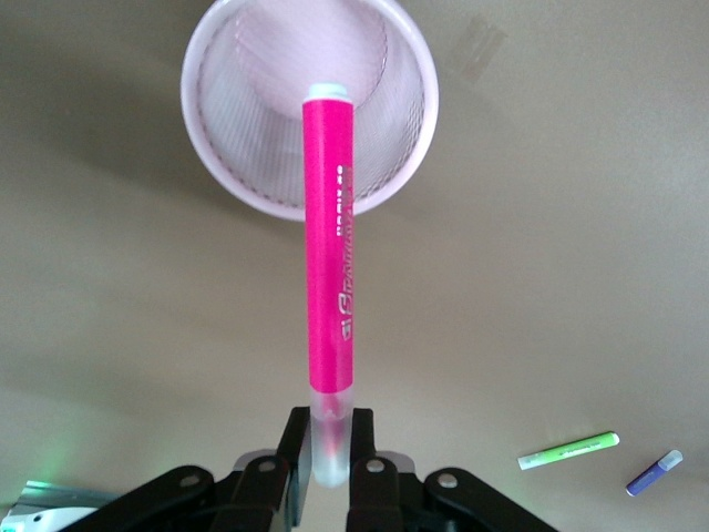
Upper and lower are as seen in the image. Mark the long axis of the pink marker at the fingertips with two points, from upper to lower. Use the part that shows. (x=329, y=83) and (x=331, y=486)
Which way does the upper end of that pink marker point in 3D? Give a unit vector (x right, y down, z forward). (0.01, -0.97, -0.25)
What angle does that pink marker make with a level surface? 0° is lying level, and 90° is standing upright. 26°
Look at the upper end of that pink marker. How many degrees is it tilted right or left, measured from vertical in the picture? 0°
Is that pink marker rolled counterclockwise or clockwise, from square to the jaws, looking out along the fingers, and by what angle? clockwise by 2°
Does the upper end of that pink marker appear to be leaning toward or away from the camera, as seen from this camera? toward
